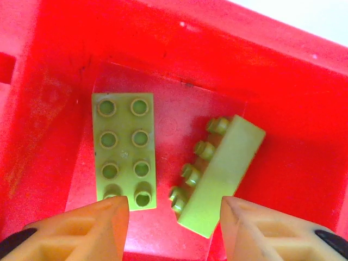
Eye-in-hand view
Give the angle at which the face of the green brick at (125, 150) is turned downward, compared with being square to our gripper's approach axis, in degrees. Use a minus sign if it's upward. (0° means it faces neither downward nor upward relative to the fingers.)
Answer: -22
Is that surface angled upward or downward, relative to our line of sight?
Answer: Down.
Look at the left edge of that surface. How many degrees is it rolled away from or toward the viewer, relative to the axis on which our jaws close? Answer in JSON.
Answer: {"direction": "toward", "degrees": 11}
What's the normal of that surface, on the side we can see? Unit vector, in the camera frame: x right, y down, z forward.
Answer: [0.19, 0.08, -0.98]
